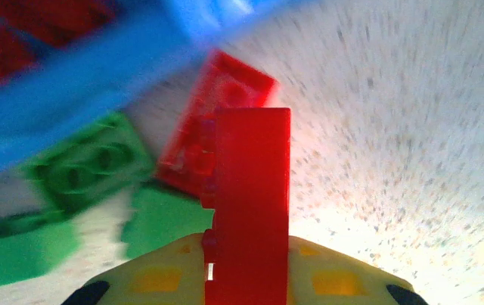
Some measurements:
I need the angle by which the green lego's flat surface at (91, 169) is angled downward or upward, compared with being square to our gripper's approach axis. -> 26° upward
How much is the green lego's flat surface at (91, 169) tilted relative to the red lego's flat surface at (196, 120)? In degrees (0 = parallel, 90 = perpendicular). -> 1°
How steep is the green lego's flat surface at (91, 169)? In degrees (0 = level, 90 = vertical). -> 1°
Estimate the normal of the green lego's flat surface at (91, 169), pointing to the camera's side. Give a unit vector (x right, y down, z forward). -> x=0.10, y=0.04, z=-0.99
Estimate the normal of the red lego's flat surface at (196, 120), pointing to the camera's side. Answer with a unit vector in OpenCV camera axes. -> x=0.10, y=0.05, z=-0.99
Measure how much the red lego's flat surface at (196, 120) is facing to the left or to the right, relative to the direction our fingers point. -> 7° to the right
